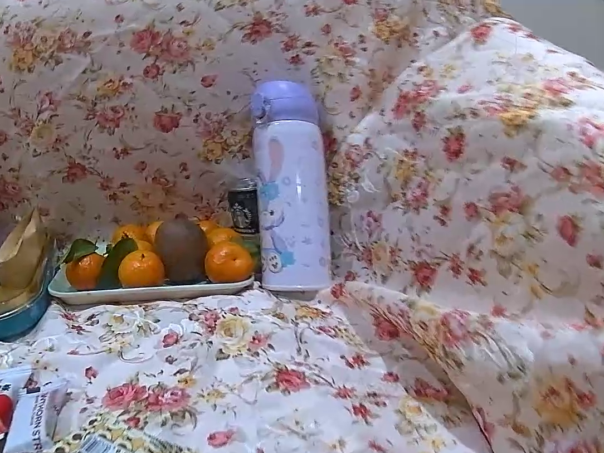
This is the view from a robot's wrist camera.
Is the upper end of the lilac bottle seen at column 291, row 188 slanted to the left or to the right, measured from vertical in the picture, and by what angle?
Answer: Left by 5°
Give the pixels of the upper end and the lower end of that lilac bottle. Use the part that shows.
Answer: column 277, row 80 and column 297, row 298
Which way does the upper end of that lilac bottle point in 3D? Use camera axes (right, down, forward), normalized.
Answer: [-0.05, -1.00, 0.07]
